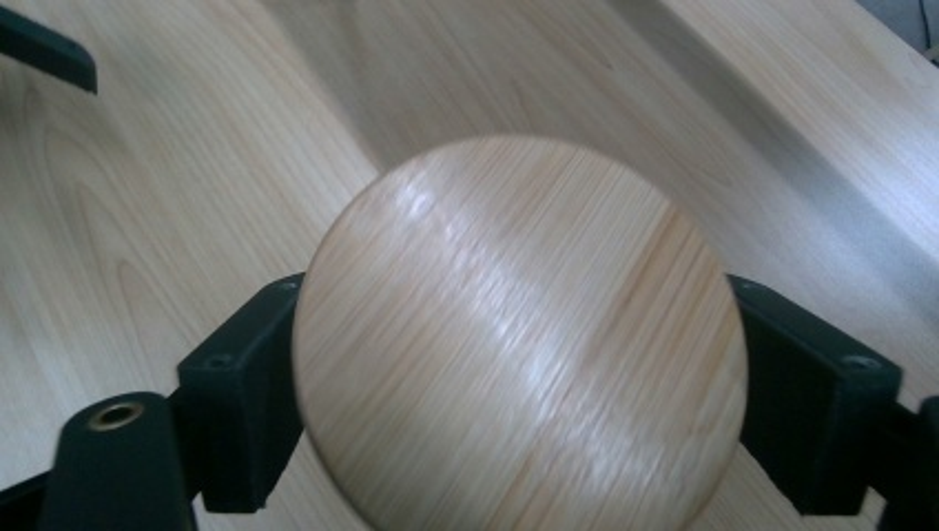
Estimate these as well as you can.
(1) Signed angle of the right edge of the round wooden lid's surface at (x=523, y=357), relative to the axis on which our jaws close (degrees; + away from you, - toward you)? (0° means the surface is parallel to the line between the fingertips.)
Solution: 3
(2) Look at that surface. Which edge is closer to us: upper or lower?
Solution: the lower edge
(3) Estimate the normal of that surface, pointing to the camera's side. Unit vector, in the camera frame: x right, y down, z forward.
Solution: [0.06, -0.36, -0.93]
